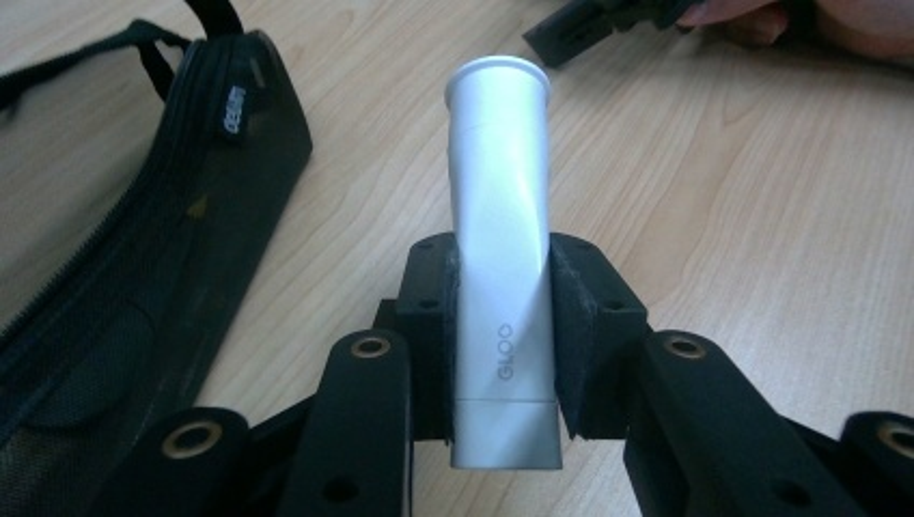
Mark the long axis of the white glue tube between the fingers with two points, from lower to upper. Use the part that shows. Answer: 509,469 and 488,56
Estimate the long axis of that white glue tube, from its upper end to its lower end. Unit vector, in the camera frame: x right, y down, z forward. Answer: x=0.02, y=0.94, z=-0.34
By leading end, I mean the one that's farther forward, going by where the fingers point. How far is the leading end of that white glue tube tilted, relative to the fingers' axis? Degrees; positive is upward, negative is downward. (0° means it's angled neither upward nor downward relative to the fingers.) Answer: 53
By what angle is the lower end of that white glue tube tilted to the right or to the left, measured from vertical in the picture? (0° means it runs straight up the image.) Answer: 3 degrees to the right.
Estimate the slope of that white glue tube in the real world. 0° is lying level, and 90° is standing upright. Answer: 10 degrees.
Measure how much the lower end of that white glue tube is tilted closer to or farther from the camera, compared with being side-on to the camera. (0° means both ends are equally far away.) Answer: 23 degrees closer to the camera.
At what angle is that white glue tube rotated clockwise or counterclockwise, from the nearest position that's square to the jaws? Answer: 1 degree counterclockwise.
